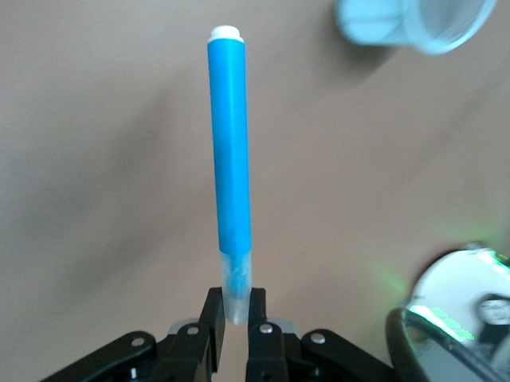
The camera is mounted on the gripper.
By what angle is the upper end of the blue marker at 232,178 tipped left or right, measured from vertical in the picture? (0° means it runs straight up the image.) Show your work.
Ends: upper 224,25; lower 239,324
Result: 3 degrees left
